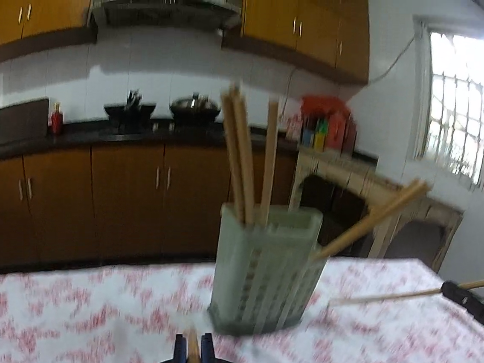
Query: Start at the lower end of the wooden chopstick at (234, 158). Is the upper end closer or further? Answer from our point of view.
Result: closer
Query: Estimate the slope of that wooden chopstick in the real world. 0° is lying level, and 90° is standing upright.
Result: 64°
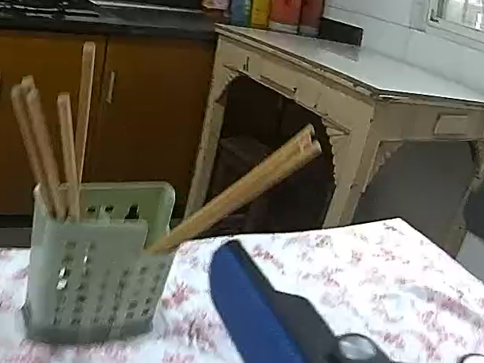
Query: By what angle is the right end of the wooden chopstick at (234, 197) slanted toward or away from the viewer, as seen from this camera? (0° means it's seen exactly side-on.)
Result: 17° toward
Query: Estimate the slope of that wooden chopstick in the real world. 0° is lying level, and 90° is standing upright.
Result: 52°
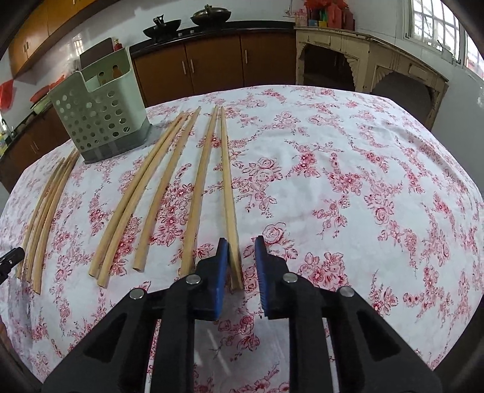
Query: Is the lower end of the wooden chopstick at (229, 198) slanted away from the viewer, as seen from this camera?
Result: no
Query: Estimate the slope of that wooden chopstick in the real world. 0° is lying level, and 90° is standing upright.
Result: 0°
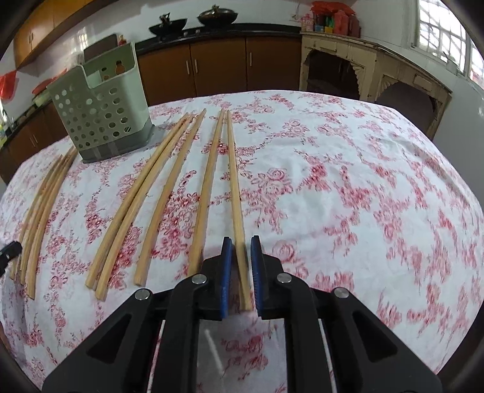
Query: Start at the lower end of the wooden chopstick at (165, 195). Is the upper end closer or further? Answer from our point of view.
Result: further
